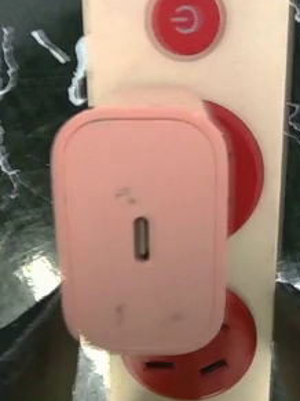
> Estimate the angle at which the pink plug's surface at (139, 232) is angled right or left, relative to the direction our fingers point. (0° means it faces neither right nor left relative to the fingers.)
1° right.
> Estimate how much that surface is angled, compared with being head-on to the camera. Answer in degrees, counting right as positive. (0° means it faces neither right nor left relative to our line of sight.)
-4
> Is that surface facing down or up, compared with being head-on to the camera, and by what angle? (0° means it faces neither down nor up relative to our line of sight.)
20° down.
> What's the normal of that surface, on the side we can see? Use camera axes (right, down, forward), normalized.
[-0.05, 0.29, -0.96]
